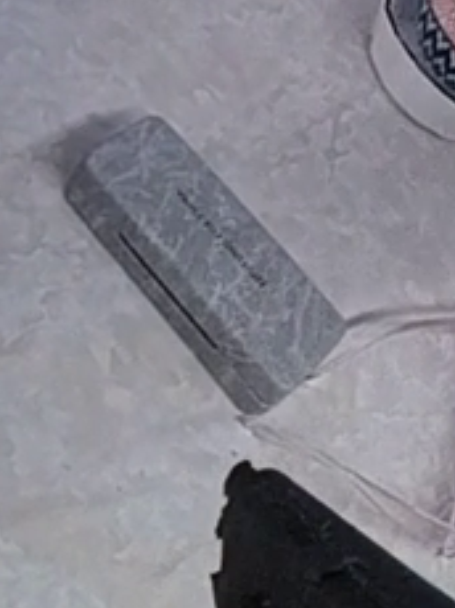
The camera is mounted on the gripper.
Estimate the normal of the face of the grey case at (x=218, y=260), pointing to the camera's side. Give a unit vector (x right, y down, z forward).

(0.48, -0.45, -0.75)

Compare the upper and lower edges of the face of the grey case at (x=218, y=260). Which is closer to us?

lower

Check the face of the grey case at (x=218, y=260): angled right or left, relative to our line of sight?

right

